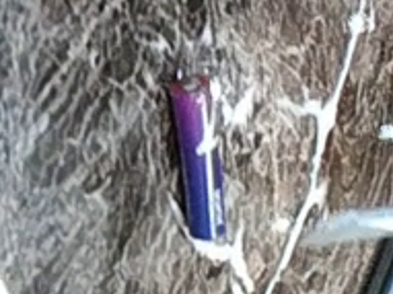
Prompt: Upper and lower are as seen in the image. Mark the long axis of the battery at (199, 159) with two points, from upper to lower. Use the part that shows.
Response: (189, 76) and (207, 243)

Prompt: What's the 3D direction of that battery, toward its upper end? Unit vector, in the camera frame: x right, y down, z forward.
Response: (-0.12, -0.89, -0.44)

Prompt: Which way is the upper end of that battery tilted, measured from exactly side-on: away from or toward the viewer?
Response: toward

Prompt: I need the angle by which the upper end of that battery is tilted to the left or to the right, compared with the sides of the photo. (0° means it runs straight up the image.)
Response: left by 6°

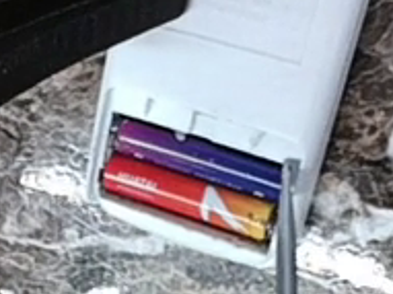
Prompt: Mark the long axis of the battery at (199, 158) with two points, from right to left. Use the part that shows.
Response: (282, 186) and (115, 132)

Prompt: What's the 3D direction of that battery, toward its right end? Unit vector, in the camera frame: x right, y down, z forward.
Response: (0.90, 0.29, -0.32)

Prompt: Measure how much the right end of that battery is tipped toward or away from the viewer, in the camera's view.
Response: toward by 18°

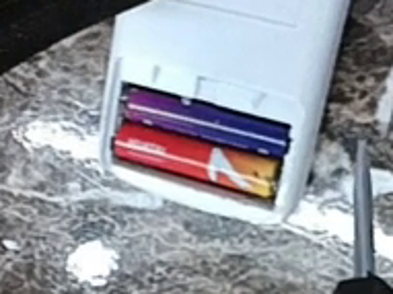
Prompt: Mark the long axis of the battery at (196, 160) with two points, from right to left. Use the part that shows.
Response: (278, 183) and (115, 136)

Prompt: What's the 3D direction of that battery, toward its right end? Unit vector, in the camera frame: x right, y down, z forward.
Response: (0.92, 0.26, -0.29)

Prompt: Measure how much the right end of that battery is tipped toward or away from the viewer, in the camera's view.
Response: toward by 17°

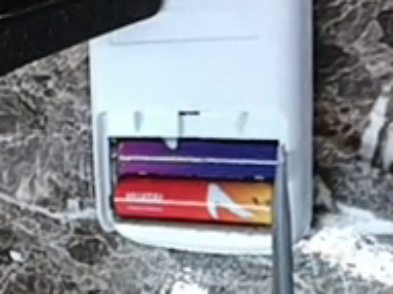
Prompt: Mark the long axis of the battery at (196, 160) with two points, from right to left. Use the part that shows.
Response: (276, 163) and (115, 158)

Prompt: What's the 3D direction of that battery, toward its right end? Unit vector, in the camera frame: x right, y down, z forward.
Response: (0.90, 0.02, -0.44)

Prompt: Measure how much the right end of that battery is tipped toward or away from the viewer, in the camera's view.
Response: toward by 26°

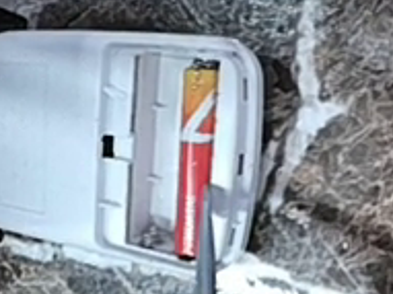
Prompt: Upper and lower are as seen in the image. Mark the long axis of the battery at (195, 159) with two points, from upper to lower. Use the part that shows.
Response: (202, 61) and (187, 258)

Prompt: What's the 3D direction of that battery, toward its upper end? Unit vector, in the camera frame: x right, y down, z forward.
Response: (0.08, -1.00, -0.01)

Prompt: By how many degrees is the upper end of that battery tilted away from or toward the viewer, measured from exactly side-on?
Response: toward by 2°

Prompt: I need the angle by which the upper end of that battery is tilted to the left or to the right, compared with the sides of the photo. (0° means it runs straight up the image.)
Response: right by 4°

